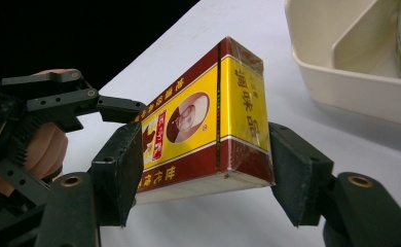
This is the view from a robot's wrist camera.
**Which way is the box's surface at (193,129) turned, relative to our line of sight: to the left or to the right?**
To the left.

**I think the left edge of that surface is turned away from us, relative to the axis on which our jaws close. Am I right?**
Yes.

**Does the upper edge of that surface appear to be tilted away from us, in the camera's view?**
Yes.

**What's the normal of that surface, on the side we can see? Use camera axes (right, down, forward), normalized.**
x=-0.74, y=-0.31, z=-0.60

